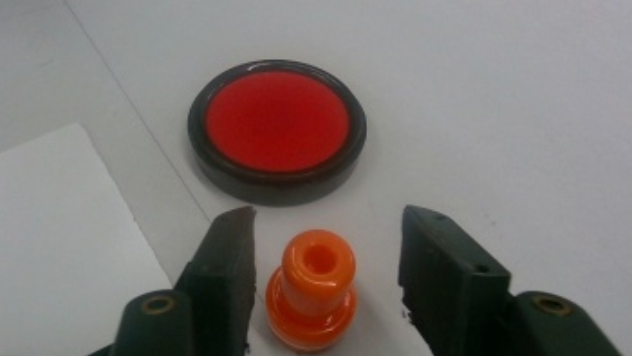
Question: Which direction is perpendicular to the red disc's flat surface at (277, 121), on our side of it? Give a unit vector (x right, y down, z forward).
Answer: [0.09, -0.61, -0.78]

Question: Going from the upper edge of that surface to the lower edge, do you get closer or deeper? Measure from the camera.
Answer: Closer

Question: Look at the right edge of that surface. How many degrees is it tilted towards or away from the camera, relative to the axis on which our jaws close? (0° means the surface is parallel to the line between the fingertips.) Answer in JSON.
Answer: {"direction": "away", "degrees": 2}

